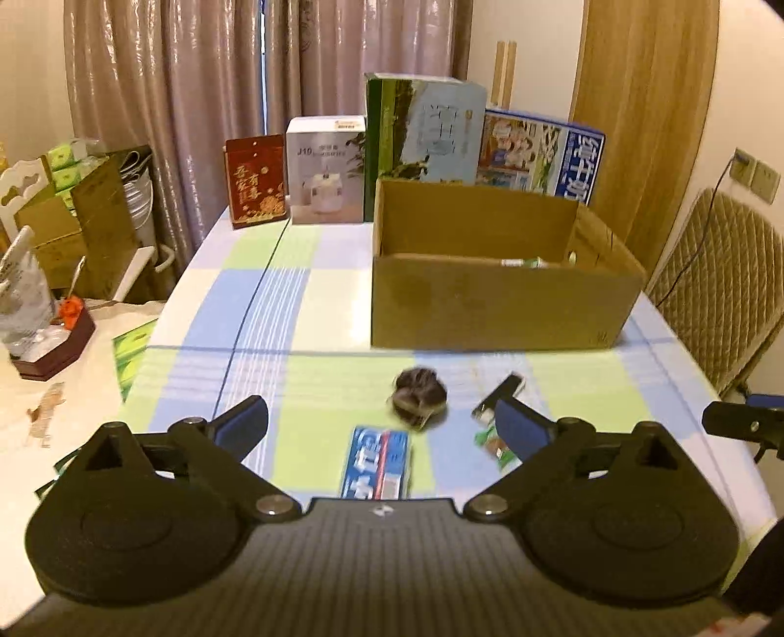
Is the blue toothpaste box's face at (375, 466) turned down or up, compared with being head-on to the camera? up
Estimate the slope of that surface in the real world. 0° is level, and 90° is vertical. 3°
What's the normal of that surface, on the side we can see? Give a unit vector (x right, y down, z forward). [0.08, -0.77, -0.63]
